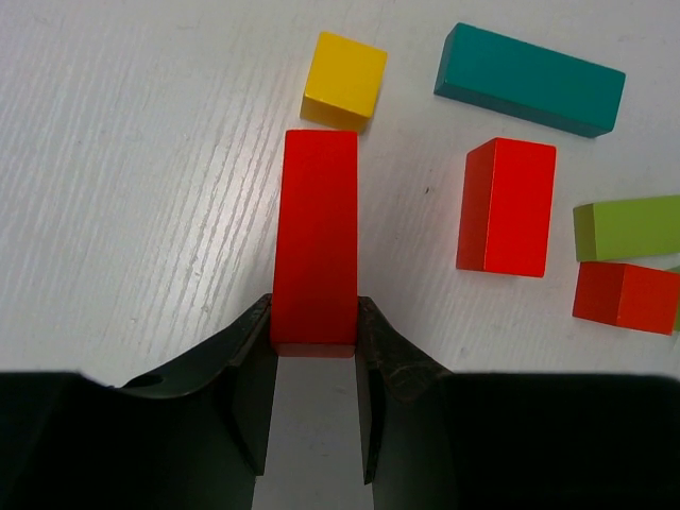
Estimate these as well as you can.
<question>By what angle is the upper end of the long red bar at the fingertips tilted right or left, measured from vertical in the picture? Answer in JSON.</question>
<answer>{"direction": "right", "degrees": 1}</answer>
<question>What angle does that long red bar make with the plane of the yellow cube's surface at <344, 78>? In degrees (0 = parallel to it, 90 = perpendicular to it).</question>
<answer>12 degrees</answer>
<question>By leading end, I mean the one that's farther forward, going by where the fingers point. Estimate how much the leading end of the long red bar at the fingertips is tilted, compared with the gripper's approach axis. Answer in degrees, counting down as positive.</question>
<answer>-29</answer>
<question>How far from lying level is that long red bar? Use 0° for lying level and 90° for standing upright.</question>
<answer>11 degrees</answer>
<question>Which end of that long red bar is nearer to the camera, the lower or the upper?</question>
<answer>lower</answer>
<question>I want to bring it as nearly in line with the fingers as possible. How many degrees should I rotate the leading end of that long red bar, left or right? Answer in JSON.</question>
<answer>{"turn": "left", "degrees": 1}</answer>
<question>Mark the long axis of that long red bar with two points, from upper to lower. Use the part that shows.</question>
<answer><319, 130> and <314, 356></answer>
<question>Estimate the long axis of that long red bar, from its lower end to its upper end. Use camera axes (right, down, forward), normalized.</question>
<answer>x=0.01, y=-0.98, z=0.19</answer>
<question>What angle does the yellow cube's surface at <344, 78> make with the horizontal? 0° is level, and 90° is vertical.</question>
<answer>1 degree</answer>
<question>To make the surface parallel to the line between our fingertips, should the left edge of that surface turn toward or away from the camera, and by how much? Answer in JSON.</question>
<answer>{"turn": "away", "degrees": 7}</answer>
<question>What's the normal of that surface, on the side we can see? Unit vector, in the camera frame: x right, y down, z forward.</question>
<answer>x=0.13, y=0.03, z=-0.99</answer>
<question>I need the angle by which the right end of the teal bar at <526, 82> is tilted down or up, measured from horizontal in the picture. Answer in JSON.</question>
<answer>{"direction": "down", "degrees": 19}</answer>
